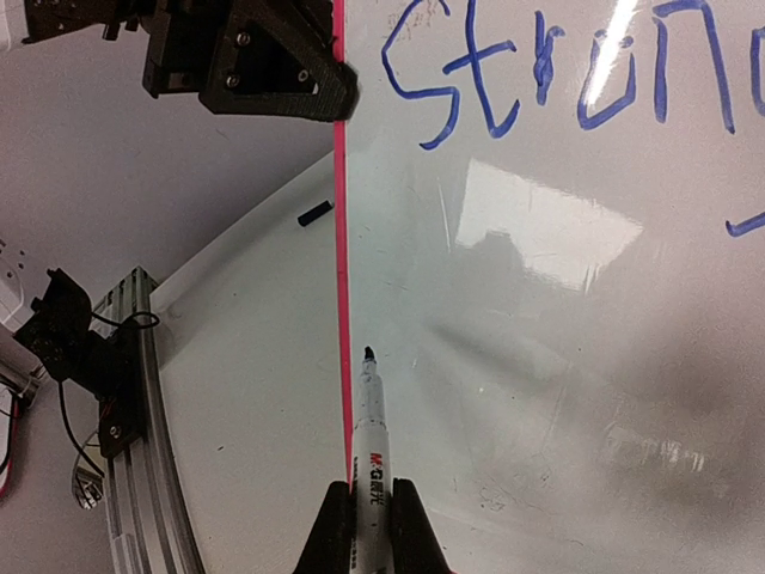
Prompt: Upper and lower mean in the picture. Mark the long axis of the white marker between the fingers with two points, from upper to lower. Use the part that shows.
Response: (369,347) and (373,573)

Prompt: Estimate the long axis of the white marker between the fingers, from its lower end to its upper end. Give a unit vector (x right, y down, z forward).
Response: (-0.04, -0.45, 0.89)

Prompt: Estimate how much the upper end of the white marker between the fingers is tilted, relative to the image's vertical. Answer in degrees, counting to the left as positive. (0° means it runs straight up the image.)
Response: 1

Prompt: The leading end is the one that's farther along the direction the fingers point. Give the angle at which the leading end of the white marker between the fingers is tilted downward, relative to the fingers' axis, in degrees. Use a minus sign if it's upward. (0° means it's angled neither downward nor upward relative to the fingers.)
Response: 0

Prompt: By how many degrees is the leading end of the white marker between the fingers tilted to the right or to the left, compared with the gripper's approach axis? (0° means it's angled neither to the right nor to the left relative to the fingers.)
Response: 1 deg left.

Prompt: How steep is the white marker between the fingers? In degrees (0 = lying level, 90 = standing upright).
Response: 19 deg.

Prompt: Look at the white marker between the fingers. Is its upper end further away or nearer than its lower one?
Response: Further away.

